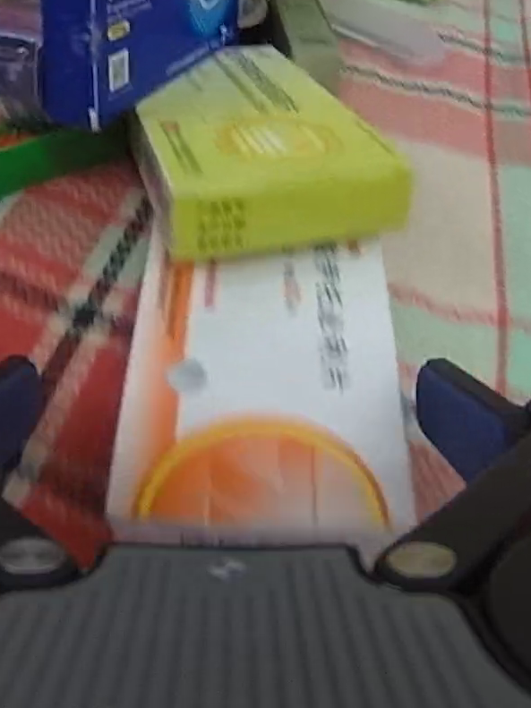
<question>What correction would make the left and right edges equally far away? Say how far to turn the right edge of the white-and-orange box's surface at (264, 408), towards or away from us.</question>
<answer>turn it 7° towards us</answer>
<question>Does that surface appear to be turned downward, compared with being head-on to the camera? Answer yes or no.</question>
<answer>no</answer>
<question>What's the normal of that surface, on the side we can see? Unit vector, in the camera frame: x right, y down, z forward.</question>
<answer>[0.11, -0.57, -0.82]</answer>
